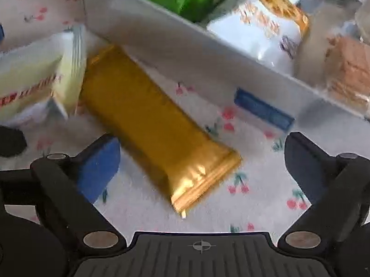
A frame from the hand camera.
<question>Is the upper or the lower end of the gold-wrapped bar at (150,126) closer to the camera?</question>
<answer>the lower end</answer>
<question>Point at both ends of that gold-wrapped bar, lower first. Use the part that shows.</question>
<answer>(212,190) and (91,59)</answer>
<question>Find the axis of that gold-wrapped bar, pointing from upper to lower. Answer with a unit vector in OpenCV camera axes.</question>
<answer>[0.65, 0.67, -0.34]</answer>
